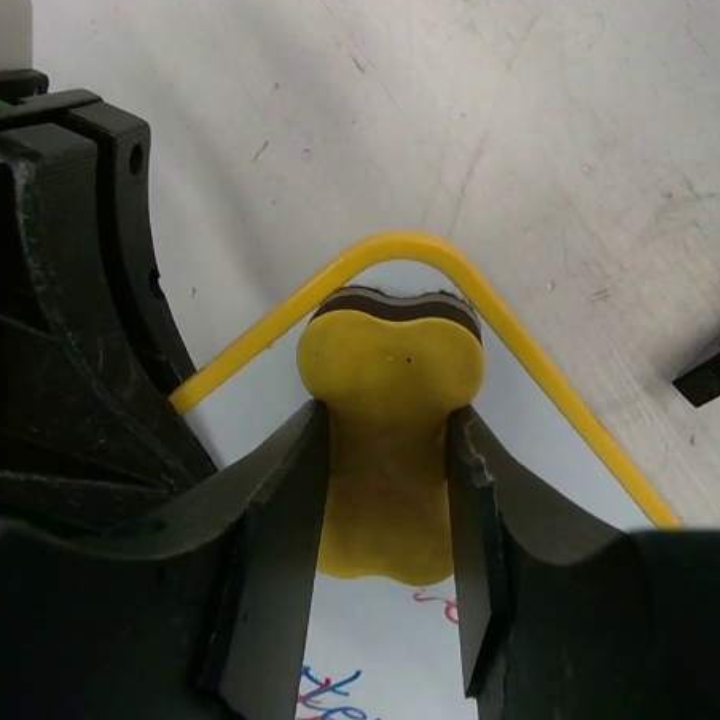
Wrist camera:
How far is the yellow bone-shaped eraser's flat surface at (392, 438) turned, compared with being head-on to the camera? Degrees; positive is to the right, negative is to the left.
-7
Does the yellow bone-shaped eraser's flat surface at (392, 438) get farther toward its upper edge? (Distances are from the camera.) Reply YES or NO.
NO
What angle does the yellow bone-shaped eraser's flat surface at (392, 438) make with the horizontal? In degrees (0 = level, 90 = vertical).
20 deg.
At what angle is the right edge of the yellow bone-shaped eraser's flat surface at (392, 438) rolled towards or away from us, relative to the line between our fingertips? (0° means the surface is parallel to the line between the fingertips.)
Towards by 4 deg.
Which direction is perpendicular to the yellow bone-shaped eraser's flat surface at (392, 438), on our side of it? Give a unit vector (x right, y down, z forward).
(-0.15, 0.36, -0.92)
